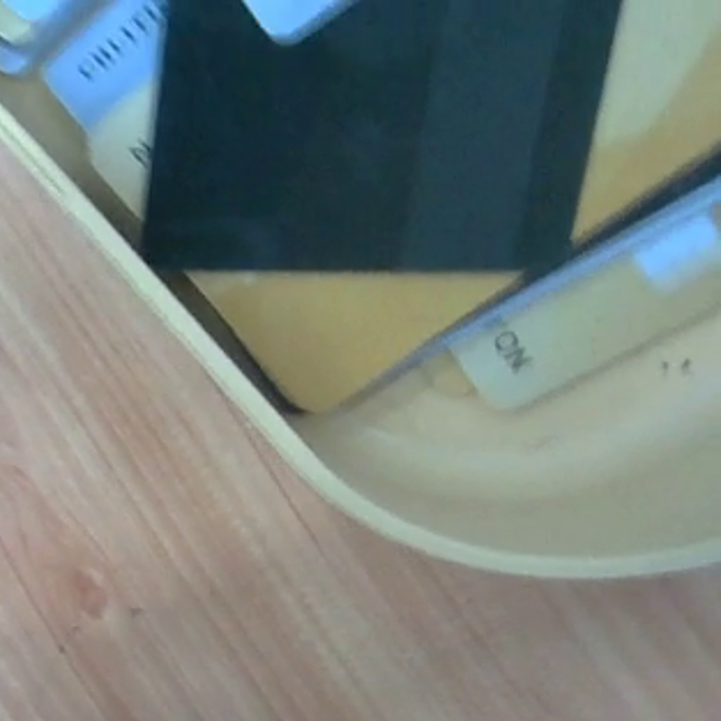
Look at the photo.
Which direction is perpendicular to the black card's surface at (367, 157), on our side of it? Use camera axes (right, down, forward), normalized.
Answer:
x=0.16, y=0.06, z=-0.98
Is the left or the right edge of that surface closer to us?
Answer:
Left.
